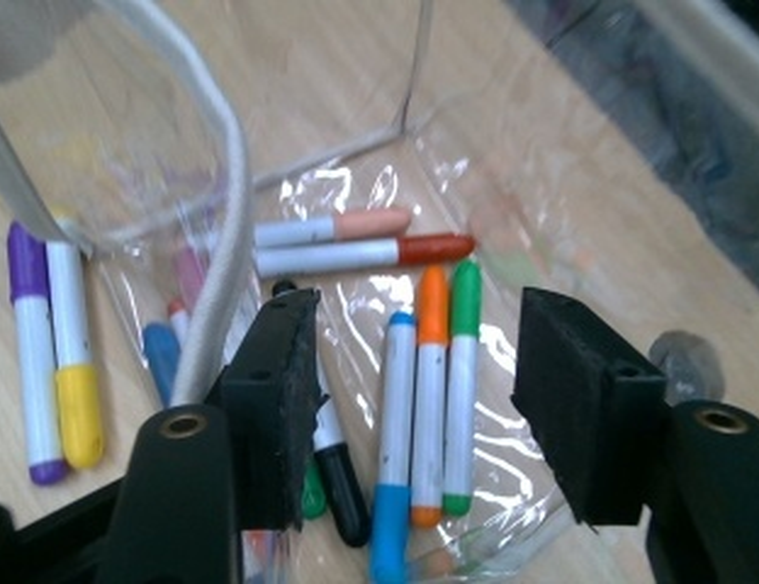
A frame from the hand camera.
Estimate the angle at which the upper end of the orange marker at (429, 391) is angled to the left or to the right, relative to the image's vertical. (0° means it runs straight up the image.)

Right by 2 degrees

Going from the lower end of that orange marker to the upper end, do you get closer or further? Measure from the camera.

Further

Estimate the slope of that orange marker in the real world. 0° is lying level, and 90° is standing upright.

1 degree

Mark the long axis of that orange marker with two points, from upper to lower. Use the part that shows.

(435, 266) and (423, 527)

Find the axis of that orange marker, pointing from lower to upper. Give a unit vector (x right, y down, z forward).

x=0.08, y=-0.93, z=0.37

